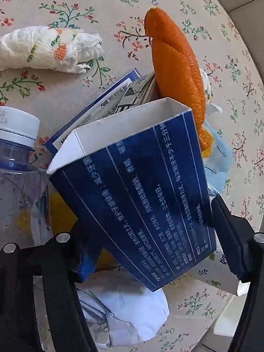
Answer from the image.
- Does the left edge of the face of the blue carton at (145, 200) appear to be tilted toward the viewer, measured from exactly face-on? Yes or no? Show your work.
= Normal (right, down, forward): (0.33, 0.44, -0.83)
Result: yes
